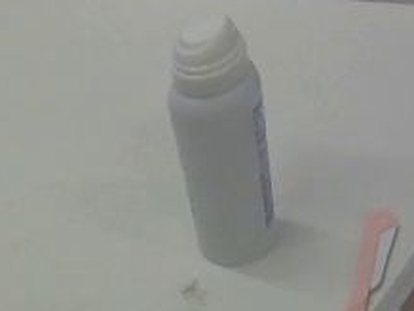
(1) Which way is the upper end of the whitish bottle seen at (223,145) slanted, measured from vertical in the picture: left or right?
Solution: Left.
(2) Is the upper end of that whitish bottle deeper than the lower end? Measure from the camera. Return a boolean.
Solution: False
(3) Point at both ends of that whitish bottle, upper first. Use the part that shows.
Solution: (204,19) and (240,265)
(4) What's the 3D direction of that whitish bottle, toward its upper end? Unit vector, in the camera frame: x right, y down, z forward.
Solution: (-0.16, -0.74, -0.65)
